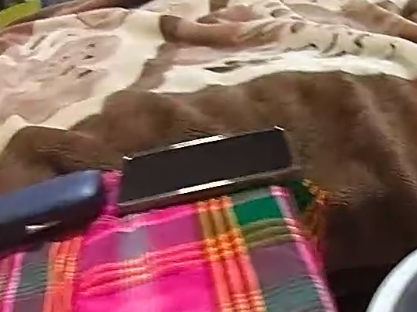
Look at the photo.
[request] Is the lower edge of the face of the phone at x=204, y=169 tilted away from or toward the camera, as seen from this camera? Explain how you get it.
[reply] Normal (right, down, forward): [-0.15, -0.83, -0.53]
Result: Toward the camera.
